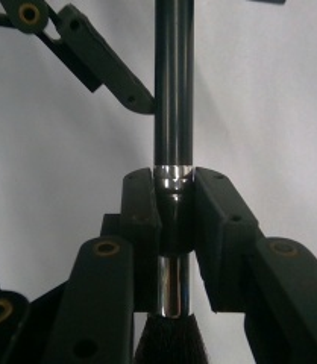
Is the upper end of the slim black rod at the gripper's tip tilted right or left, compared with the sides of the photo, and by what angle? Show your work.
Ends: upper (173,0); lower (174,164)
Result: 0 degrees
